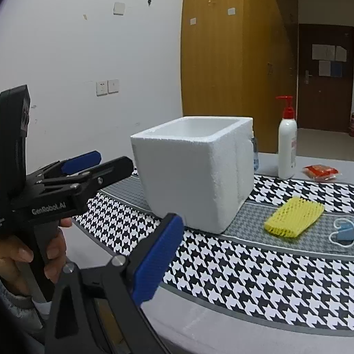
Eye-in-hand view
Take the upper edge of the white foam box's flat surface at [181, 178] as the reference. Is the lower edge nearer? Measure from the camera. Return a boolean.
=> False
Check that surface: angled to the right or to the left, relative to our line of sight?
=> To the left
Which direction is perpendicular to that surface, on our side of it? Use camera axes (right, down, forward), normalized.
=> [-0.60, 0.42, -0.68]
